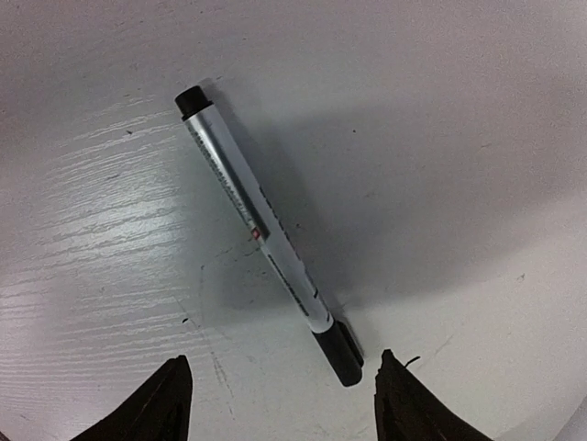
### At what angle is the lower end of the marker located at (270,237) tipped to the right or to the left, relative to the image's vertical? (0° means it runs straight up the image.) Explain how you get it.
Ends: lower (359,381); upper (186,90)
Result: 31 degrees to the right.

